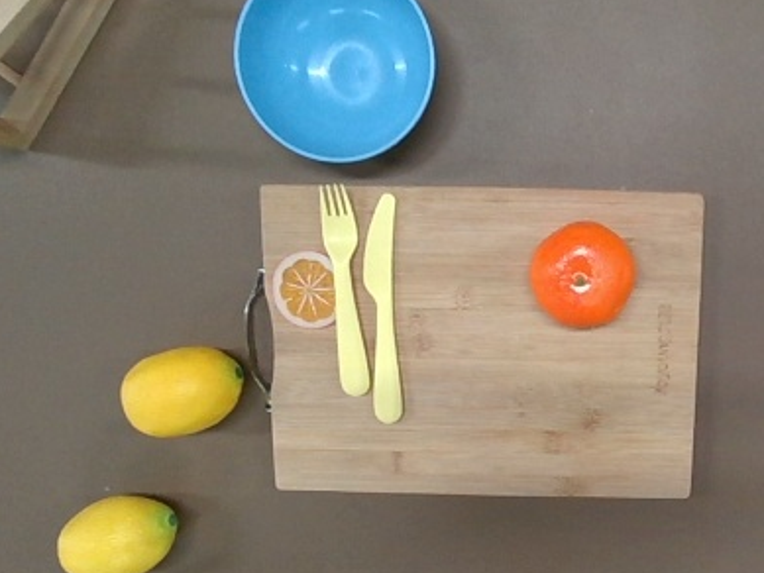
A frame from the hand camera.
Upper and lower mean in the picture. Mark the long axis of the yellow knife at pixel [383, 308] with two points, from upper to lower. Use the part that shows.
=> [376, 193] and [390, 422]
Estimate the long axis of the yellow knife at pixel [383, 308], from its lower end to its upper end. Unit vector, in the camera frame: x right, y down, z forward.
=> [-0.05, -1.00, -0.08]
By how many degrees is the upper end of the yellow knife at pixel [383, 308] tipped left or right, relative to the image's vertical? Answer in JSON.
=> {"direction": "left", "degrees": 3}
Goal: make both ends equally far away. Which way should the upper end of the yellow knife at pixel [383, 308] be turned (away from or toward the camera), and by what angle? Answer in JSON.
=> {"turn": "away", "degrees": 6}
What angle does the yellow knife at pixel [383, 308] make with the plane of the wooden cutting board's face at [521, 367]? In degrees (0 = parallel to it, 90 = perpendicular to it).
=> 1°.
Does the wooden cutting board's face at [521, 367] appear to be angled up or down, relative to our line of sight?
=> Down.
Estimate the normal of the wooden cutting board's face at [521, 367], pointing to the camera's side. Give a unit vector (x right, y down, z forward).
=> [-0.25, 0.10, -0.96]
